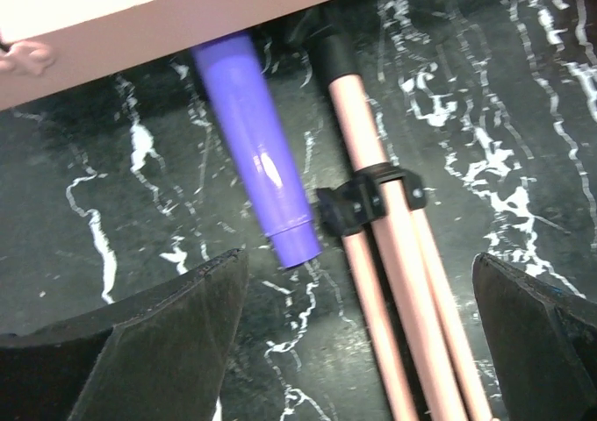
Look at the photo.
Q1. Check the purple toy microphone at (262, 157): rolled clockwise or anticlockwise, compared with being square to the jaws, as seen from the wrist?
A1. Anticlockwise.

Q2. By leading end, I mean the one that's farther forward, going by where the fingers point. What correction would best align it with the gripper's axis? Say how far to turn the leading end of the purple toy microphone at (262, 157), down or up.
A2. Turn it 43 deg down.

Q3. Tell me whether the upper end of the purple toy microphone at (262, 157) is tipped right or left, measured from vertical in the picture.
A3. Left.

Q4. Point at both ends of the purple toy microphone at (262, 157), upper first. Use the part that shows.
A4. (216, 38) and (302, 263)

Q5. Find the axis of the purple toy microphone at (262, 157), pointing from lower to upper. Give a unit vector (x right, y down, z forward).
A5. (-0.35, -0.93, 0.02)

